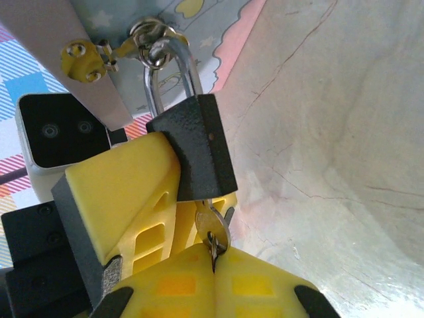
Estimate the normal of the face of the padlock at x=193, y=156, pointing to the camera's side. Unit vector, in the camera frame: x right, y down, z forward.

x=-0.67, y=0.18, z=-0.72

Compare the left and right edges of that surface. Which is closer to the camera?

the right edge

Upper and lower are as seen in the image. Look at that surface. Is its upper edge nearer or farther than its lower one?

nearer

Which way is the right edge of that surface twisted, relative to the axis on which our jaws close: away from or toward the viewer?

toward the viewer

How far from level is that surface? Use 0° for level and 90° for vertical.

36 degrees

